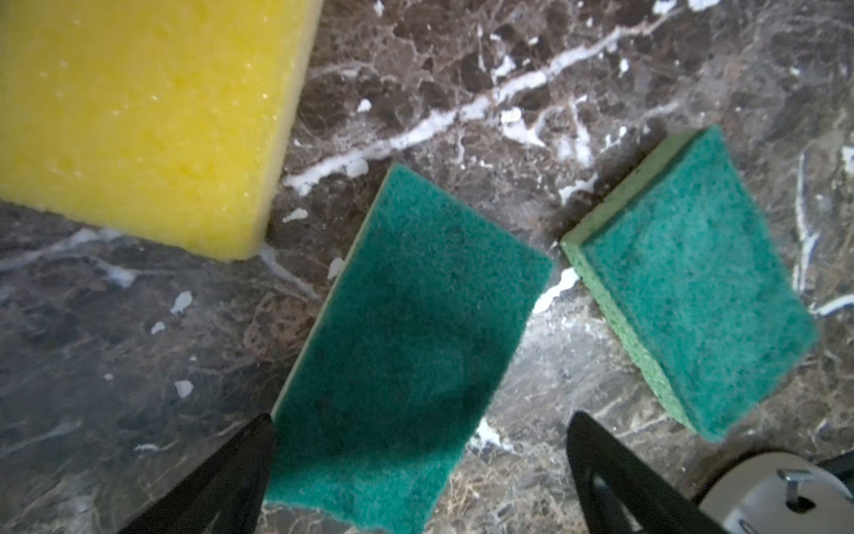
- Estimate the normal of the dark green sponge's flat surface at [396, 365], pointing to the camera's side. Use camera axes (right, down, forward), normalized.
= (0.23, 0.15, -0.96)
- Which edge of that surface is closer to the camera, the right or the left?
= Left.
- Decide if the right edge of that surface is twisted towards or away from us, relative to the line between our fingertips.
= Away.
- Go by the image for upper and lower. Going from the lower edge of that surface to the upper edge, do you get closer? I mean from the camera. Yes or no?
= Yes.
